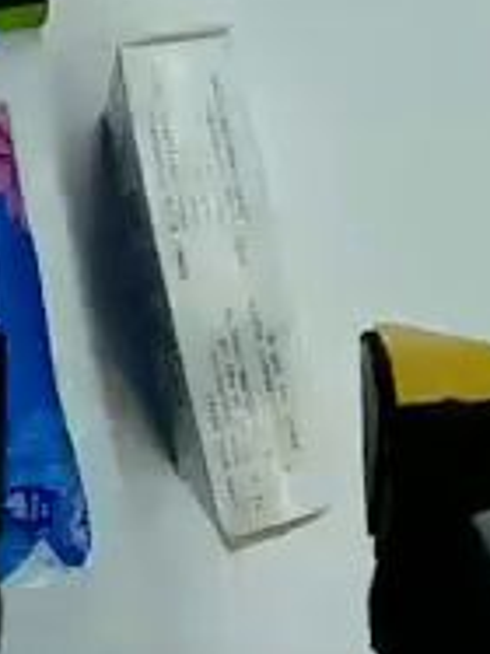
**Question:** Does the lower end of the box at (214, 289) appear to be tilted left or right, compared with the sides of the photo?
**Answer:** Right

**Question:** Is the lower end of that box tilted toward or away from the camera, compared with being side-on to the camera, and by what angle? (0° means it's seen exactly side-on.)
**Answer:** 2 degrees away from the camera

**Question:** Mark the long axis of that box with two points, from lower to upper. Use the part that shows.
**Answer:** (266, 535) and (163, 39)

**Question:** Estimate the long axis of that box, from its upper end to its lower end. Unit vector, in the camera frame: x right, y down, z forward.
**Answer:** [0.20, 0.97, 0.09]

